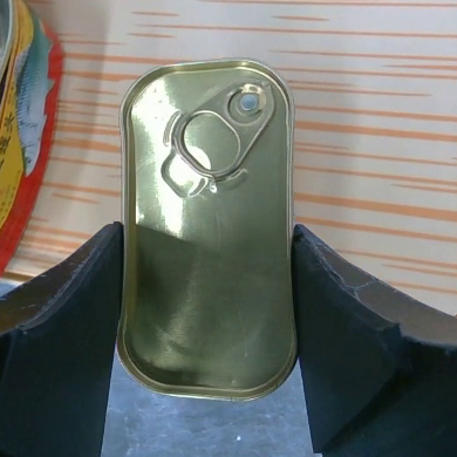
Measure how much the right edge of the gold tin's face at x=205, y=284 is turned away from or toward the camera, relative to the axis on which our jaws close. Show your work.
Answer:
Normal (right, down, forward): x=-0.11, y=-0.09, z=-0.99
Line between the fingertips: x=1.00, y=0.00, z=0.04
Result: 9° toward
